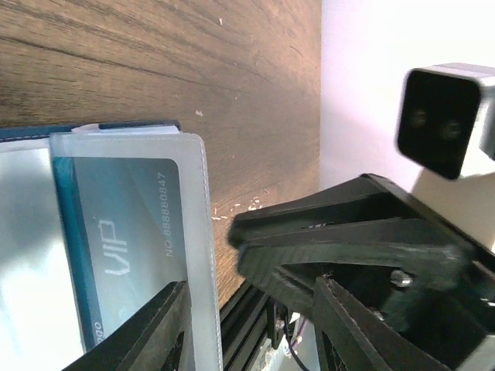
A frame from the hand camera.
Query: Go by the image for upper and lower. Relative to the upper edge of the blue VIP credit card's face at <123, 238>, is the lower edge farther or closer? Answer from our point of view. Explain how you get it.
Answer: Normal (right, down, forward): (-0.37, 0.22, -0.90)
Result: farther
